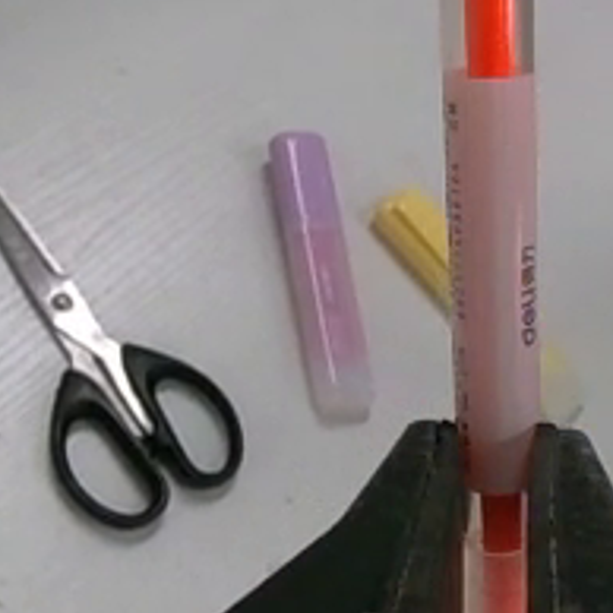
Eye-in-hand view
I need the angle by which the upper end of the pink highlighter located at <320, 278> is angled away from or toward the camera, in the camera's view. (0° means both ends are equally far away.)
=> Away by 20°.
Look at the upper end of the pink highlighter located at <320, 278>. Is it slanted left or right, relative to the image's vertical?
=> Left.
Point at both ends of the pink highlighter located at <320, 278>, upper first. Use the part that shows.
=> <292, 132> and <349, 423>
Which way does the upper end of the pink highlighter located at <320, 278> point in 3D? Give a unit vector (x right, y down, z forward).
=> [-0.18, -0.93, 0.31]
